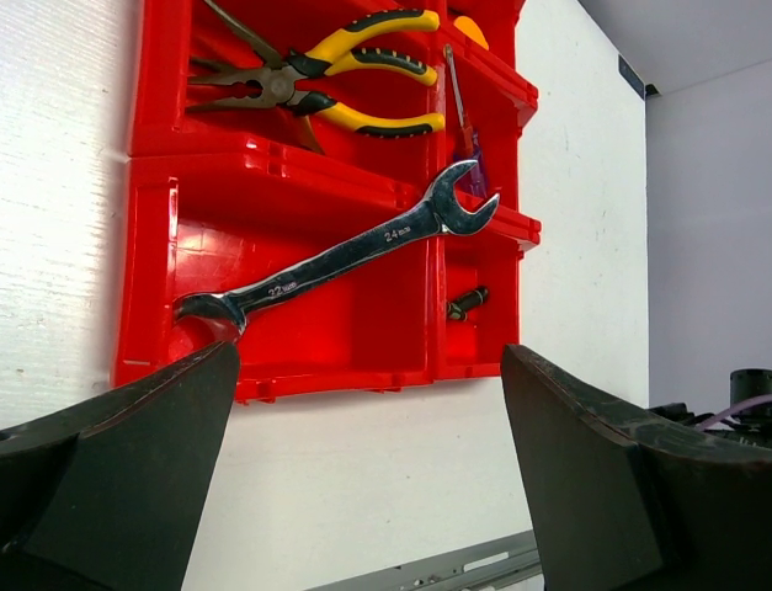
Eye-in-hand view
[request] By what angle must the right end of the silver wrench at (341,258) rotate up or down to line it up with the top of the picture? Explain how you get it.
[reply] Ends: right (495,186); left (183,333)
Result: turn it down by 25 degrees
